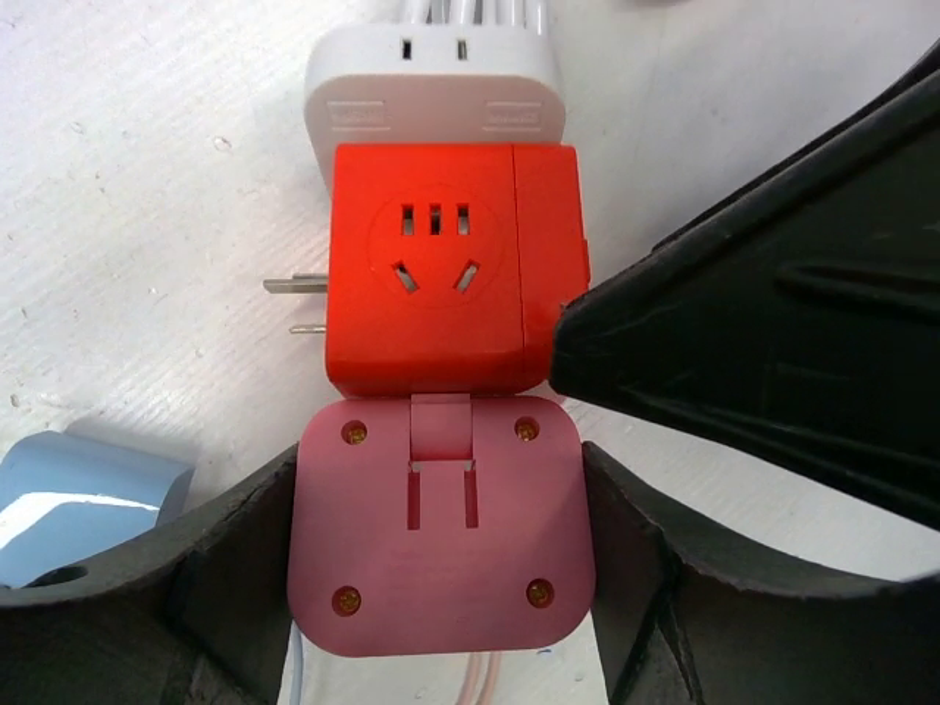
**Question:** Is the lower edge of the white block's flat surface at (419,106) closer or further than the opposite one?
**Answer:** Further.

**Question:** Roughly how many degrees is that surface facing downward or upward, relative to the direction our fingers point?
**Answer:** Down by 23 deg.

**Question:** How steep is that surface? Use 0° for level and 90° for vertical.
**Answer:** 69 deg.

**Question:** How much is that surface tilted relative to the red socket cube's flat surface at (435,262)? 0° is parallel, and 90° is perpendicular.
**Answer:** 87 deg.

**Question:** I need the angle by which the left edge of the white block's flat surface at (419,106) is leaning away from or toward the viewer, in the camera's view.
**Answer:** 0 deg.

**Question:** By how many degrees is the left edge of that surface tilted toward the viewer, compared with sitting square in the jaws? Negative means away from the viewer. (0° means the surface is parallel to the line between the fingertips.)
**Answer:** 3

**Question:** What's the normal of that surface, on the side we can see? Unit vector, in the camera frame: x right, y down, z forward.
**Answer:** x=0.04, y=0.94, z=-0.33

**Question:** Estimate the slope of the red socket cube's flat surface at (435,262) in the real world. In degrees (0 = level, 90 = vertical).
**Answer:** 19 deg.

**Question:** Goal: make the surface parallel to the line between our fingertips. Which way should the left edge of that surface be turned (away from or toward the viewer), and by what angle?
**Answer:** Turn it away from the viewer by 2 deg.

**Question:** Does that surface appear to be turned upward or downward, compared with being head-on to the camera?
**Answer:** Up.

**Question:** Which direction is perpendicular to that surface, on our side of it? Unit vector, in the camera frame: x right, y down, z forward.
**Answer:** x=0.04, y=-0.28, z=-0.96

